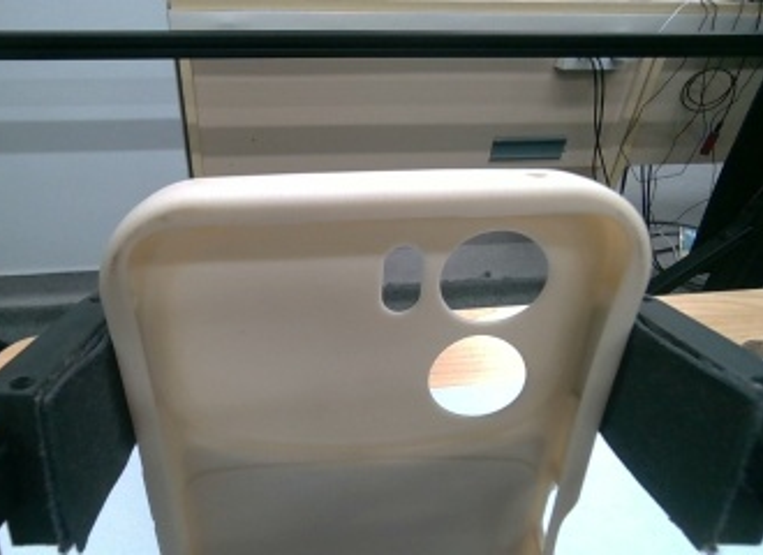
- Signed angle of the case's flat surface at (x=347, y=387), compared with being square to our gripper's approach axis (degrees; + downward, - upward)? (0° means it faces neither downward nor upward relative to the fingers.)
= 6
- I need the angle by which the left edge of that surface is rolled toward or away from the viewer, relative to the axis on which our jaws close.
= Toward by 2°
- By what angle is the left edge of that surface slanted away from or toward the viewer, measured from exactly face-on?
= Toward by 7°
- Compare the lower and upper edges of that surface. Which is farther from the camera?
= Lower
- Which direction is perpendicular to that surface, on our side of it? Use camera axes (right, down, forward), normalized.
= [0.17, 0.39, -0.90]
